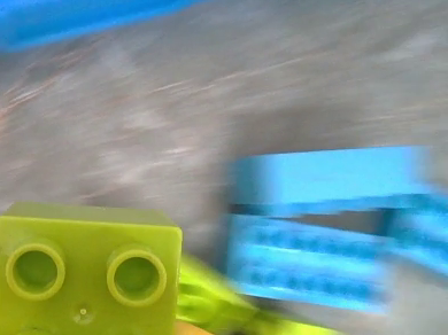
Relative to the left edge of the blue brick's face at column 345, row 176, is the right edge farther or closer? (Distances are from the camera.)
Farther.
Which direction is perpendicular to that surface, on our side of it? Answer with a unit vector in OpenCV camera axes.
[0.42, -0.08, -0.90]
